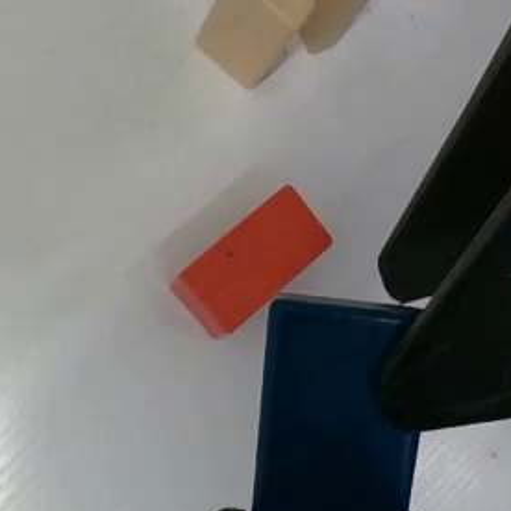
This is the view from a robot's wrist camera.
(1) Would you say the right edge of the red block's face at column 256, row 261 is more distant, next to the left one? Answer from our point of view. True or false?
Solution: True
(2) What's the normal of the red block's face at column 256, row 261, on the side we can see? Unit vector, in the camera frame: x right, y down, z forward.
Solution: [0.24, -0.18, -0.95]
